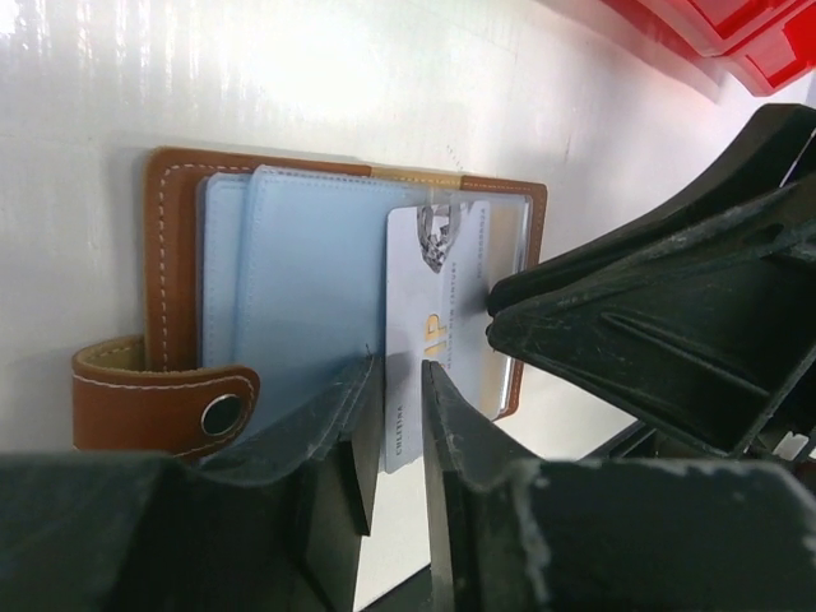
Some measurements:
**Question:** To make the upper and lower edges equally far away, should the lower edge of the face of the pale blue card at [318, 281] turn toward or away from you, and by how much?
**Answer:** Turn it toward me by 14°

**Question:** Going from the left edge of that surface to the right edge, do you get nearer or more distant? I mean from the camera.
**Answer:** More distant

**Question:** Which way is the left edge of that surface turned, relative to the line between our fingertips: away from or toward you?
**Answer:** Toward

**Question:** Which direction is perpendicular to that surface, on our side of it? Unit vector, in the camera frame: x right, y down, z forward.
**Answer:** (0.70, 0.23, -0.68)

